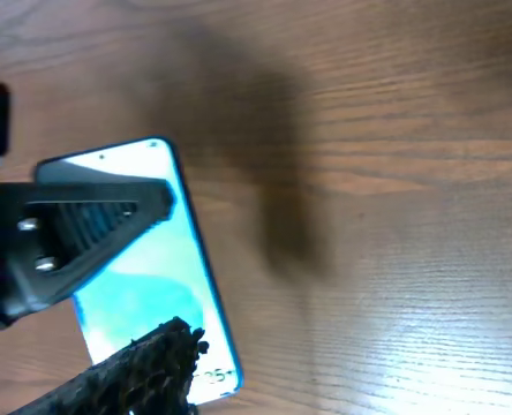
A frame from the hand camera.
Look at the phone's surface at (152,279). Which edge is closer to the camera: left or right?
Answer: Right
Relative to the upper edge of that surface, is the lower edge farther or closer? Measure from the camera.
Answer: Farther
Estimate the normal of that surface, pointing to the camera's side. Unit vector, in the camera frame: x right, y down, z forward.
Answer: x=-0.22, y=0.08, z=-0.97
